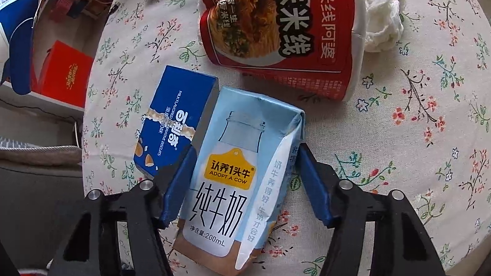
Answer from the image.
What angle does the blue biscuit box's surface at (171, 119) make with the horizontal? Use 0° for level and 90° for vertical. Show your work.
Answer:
Normal (right, down, forward): x=-0.31, y=-0.04, z=-0.95
Up: x=-0.32, y=-0.05, z=-0.95
Result: 1 degree
